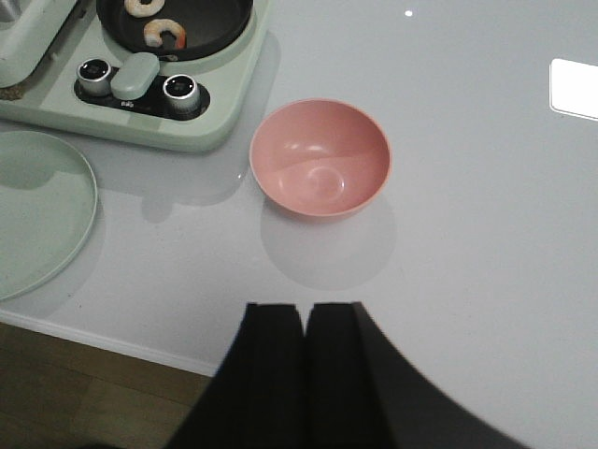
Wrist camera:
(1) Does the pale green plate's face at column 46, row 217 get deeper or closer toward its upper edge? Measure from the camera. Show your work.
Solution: Normal (right, down, forward): x=0.01, y=-0.44, z=-0.90
Result: deeper
